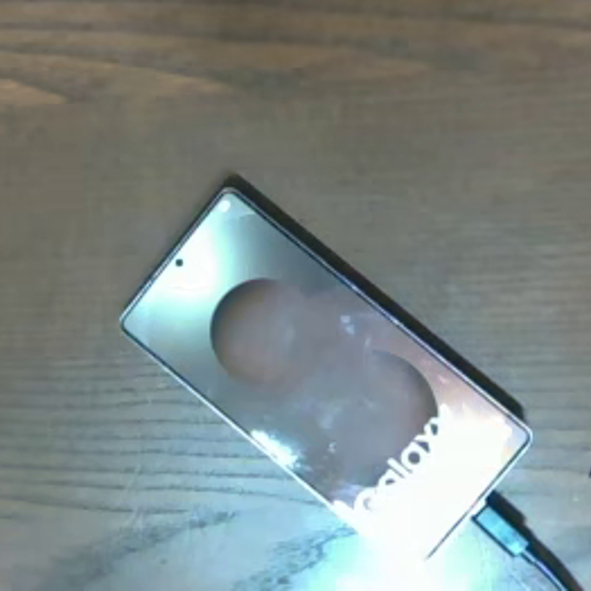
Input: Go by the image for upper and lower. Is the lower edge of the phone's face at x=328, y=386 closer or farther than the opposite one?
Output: farther
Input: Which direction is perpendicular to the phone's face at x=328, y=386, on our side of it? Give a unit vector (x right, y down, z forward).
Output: (-0.05, 0.17, -0.98)
